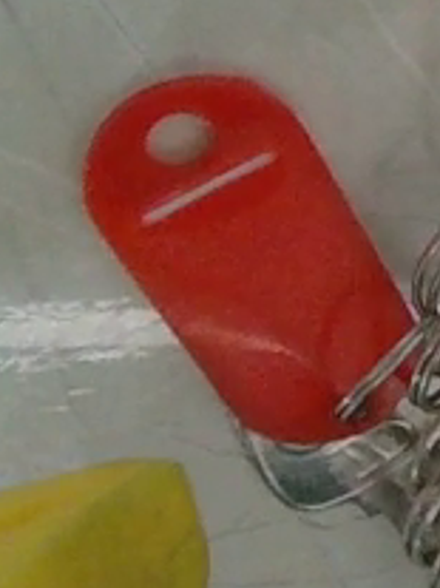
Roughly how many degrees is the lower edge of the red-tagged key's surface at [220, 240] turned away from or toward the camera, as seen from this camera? 25° away from the camera
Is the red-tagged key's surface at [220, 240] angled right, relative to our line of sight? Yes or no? Yes
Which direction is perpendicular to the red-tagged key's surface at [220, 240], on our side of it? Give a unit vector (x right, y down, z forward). (0.14, 0.46, -0.88)
